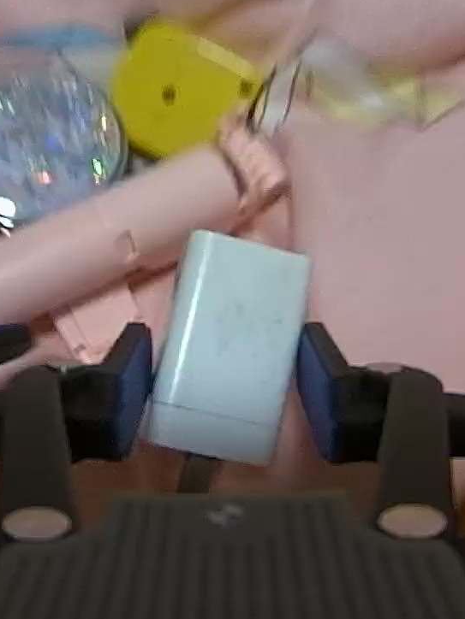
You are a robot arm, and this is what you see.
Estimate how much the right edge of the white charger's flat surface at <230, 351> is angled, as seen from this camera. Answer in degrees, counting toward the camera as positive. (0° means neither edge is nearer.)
-10

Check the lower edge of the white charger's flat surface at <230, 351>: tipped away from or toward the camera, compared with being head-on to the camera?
Toward.

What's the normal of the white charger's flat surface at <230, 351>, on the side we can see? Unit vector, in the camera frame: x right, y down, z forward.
x=0.17, y=-0.35, z=-0.92

